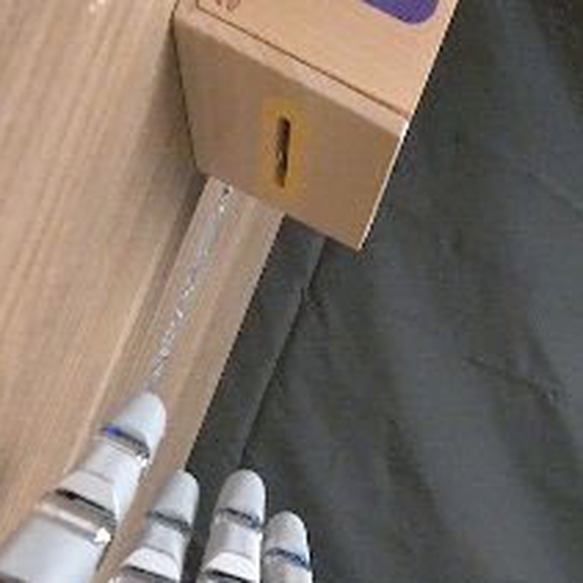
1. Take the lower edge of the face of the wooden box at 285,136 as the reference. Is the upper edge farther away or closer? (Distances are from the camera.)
closer
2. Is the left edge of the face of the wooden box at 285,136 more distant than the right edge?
yes
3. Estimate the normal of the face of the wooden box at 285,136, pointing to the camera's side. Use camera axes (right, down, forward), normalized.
x=-0.38, y=0.85, z=-0.37
